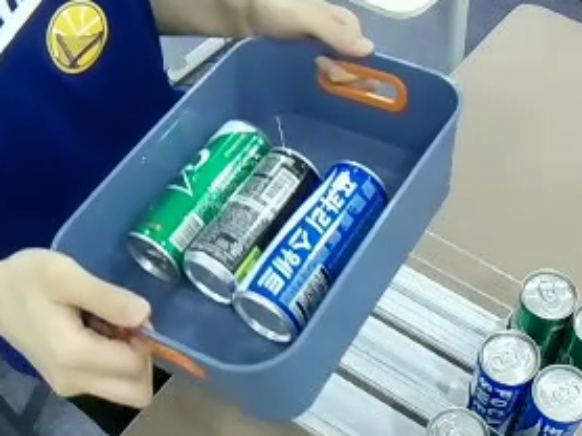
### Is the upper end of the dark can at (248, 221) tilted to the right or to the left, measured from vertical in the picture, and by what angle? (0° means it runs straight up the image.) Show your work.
Ends: upper (303, 156); lower (194, 287)
Result: To the right by 40 degrees.

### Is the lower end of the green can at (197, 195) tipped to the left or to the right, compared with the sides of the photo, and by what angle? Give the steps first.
Ends: lower (140, 265); upper (255, 126)
Result: To the left by 40 degrees.

